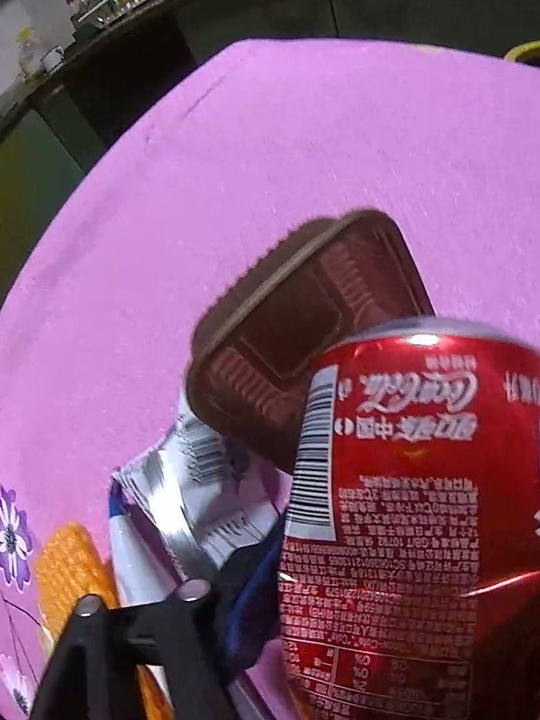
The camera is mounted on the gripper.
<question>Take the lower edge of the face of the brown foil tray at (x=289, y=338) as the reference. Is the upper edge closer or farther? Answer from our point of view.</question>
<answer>Closer</answer>
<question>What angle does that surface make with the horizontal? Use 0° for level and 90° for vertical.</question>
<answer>66 deg</answer>
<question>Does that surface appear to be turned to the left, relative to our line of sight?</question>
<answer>No</answer>
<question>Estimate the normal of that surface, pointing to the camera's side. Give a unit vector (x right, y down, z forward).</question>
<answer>x=0.32, y=0.40, z=-0.86</answer>
